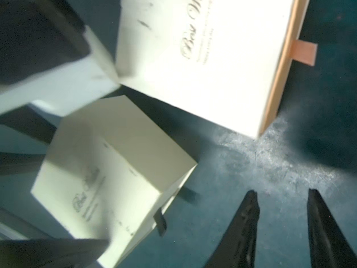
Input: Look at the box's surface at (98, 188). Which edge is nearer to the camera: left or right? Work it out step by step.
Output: Normal (right, down, forward): (-0.57, 0.20, -0.79)
Result: the right edge
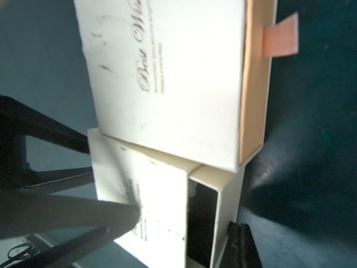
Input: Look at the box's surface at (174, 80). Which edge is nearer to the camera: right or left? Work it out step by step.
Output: Normal (right, down, forward): (-0.66, 0.19, -0.72)
Result: the right edge
